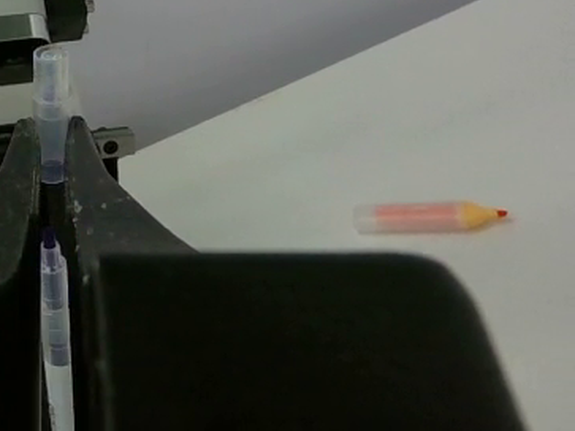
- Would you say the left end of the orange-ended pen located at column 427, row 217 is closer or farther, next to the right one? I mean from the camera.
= Farther
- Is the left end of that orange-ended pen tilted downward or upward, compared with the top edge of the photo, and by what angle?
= Downward by 3°
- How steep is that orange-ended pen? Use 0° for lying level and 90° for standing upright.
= 3°
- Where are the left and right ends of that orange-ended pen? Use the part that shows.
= column 354, row 221 and column 507, row 213
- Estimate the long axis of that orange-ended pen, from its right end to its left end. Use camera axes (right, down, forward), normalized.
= [-0.93, 0.09, 0.35]
